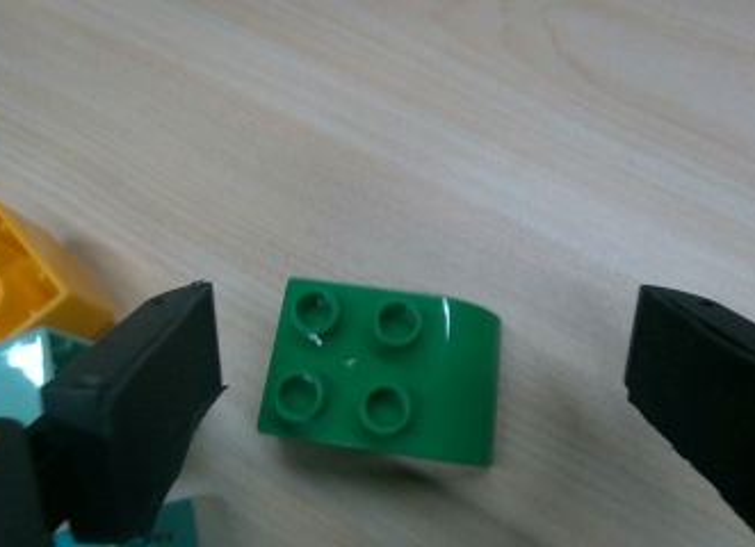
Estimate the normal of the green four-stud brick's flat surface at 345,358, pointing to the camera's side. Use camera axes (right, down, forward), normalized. x=-0.02, y=-0.31, z=-0.95
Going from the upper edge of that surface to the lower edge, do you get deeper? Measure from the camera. no
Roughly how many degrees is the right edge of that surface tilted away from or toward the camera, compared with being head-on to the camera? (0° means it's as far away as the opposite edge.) toward the camera by 5°
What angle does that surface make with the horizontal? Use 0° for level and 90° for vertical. 2°
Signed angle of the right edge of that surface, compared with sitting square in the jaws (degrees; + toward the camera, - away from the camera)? 1
